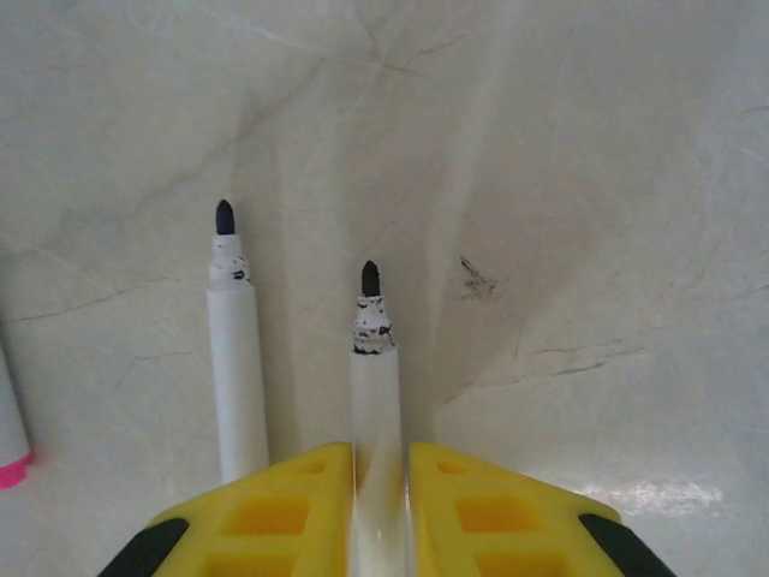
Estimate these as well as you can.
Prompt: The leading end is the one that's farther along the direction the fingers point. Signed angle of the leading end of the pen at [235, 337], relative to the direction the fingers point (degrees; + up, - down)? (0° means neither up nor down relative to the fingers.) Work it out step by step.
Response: Ends: upper [224, 200]; lower [247, 479]
Axis, lower to upper (right, down, forward): [-0.02, -0.98, -0.19]
Fingers: [-0.02, -0.44, 0.90]
Result: 75

